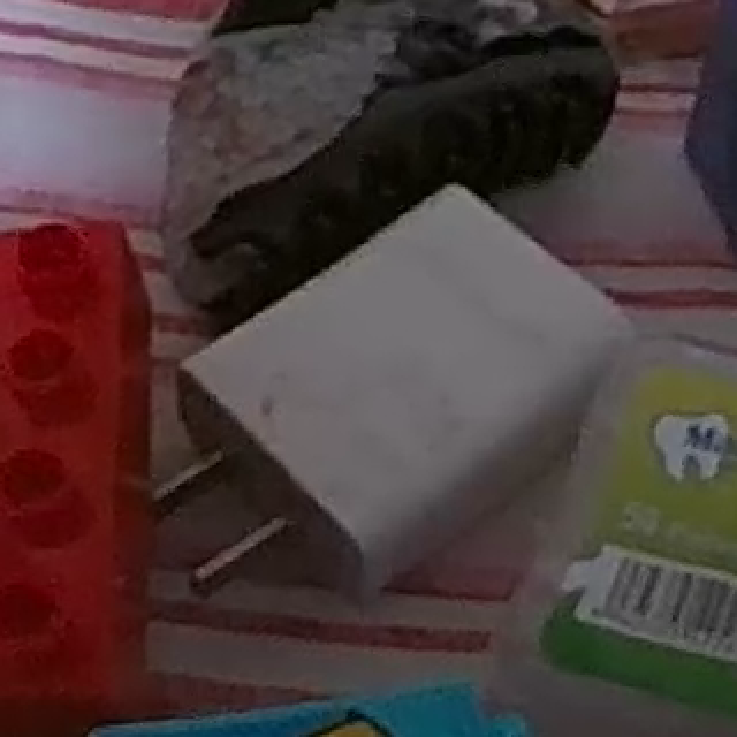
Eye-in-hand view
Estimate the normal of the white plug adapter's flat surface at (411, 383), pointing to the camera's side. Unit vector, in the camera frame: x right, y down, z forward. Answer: (0.04, -0.52, -0.85)
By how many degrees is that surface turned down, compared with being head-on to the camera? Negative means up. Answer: -31
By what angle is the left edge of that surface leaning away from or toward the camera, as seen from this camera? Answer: 4° toward the camera.
